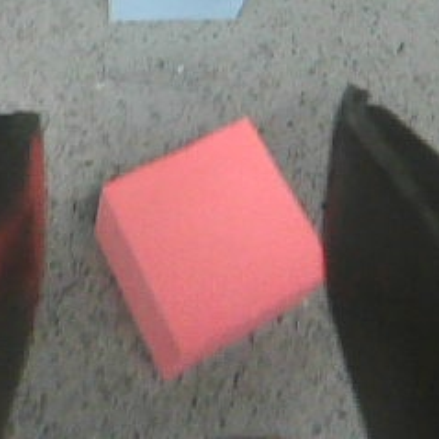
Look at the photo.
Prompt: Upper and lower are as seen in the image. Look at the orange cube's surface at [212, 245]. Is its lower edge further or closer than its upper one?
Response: closer

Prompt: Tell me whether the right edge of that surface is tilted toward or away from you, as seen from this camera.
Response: away from me

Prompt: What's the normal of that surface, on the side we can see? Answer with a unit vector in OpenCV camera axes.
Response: (0.17, -0.26, -0.95)

